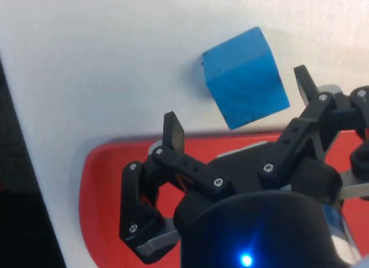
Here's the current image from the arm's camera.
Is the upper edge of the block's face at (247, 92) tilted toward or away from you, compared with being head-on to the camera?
toward
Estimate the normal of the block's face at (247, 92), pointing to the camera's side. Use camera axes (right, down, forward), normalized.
x=-0.03, y=0.56, z=-0.83
